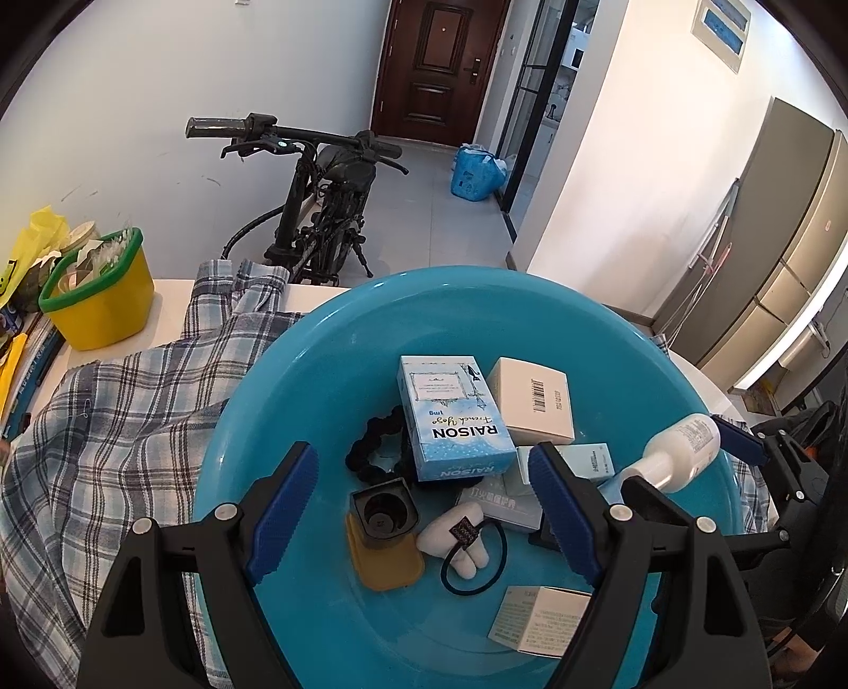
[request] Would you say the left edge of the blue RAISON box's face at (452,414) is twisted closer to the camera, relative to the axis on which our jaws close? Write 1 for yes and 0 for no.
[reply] 1
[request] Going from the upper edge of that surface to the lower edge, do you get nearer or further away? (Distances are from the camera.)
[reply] Nearer
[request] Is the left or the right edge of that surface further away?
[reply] Right
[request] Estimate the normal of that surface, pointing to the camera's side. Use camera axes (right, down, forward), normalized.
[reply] (0.19, -0.79, -0.59)
